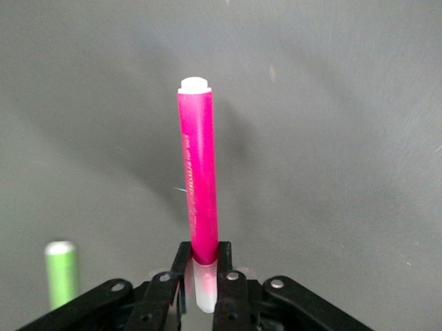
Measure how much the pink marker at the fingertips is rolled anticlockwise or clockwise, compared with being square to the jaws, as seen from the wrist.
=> 0 degrees
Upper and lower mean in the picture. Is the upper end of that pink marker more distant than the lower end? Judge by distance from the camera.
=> Nope
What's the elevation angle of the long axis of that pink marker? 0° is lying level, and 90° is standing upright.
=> 3 degrees
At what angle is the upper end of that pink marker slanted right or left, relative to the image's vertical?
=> 3 degrees left
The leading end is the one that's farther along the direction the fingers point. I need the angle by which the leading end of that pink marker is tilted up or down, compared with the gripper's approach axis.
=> 70 degrees down
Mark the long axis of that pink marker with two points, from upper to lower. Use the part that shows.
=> <195, 77> and <207, 312>
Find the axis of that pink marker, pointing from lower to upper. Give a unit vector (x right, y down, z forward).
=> [-0.01, -0.91, -0.41]
